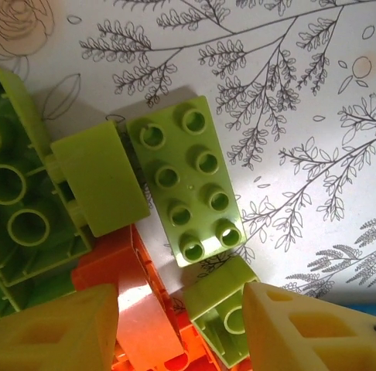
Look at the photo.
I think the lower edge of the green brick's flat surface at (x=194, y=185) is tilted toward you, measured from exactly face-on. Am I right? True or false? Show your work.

Normal (right, down, forward): x=0.20, y=0.24, z=-0.95
Result: False

